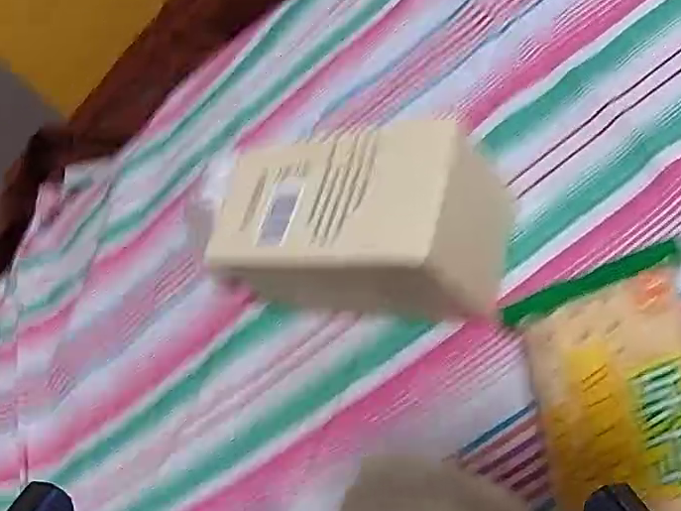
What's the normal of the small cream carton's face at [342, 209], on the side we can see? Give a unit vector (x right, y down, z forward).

x=-0.56, y=-0.42, z=-0.71

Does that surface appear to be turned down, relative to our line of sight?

no

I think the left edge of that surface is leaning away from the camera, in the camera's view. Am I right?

yes

